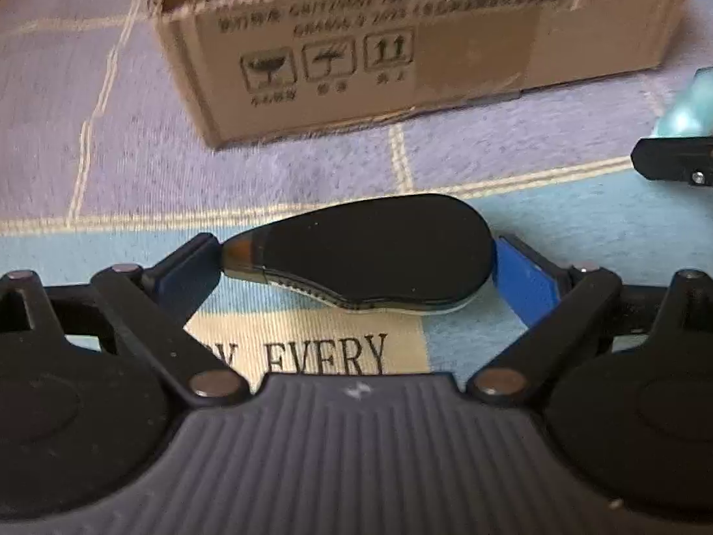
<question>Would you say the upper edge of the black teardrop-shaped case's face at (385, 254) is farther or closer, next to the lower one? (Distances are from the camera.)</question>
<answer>Farther.</answer>
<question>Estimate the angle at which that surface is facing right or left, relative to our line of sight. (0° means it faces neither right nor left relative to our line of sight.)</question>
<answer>Right by 3 deg.</answer>
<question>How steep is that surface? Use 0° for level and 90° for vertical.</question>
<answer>2 deg.</answer>
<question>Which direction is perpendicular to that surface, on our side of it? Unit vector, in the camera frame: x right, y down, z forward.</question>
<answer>x=0.00, y=-0.39, z=-0.92</answer>
